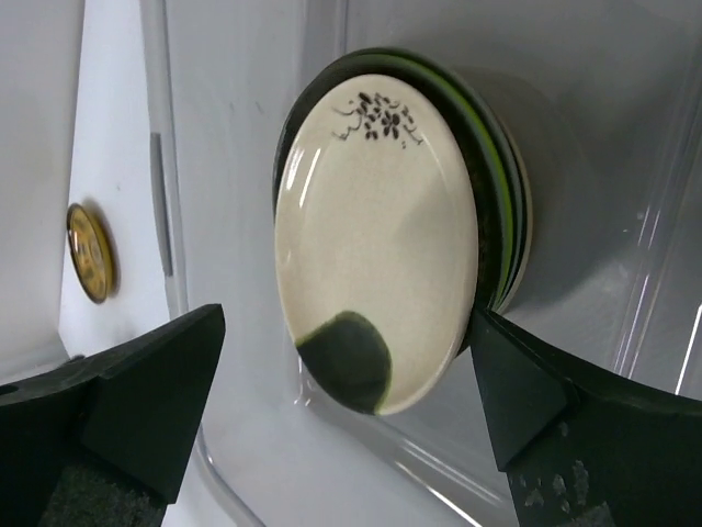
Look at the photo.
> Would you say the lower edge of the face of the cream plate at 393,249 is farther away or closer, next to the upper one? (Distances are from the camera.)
Farther away
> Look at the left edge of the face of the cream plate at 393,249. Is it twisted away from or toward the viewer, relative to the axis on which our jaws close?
Away
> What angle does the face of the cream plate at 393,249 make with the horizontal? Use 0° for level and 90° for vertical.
3°
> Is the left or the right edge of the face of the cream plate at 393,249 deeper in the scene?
Left
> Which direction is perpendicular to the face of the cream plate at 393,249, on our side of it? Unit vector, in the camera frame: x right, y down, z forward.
x=-0.69, y=0.16, z=-0.70
